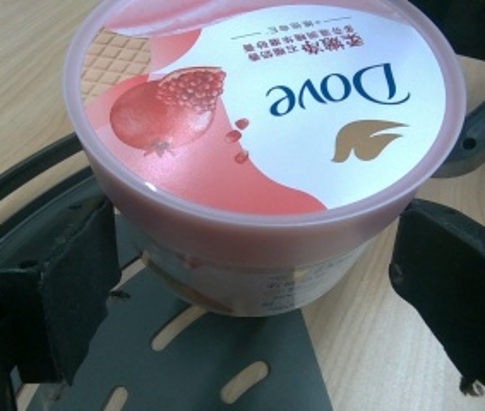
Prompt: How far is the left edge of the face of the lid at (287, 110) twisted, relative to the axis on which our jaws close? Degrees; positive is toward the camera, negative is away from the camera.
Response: 1

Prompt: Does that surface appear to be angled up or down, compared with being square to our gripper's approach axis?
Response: Up.

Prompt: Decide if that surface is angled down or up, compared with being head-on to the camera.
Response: Up.

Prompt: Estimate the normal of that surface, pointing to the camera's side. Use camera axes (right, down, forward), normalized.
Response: [0.06, -0.46, -0.88]

